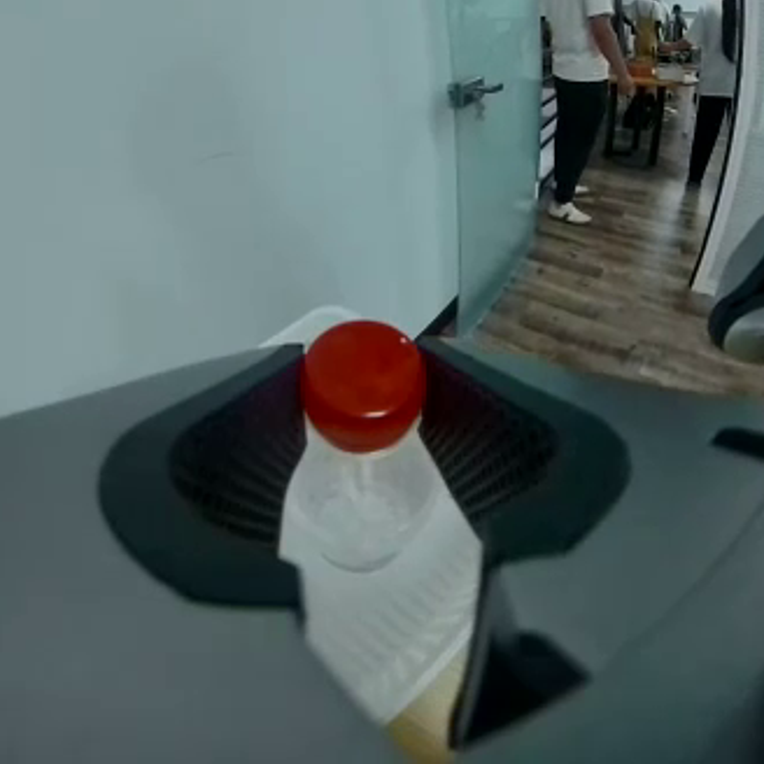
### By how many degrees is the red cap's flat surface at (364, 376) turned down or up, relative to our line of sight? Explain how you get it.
Normal (right, down, forward): (0.04, -0.30, -0.95)
Result: 18° up

